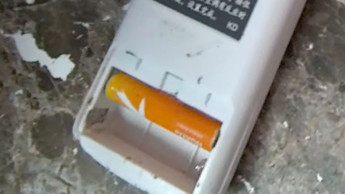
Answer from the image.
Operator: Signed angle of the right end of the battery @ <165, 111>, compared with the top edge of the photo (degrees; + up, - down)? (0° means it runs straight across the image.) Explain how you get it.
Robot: Ends: right <217, 140>; left <108, 80>
Result: -28
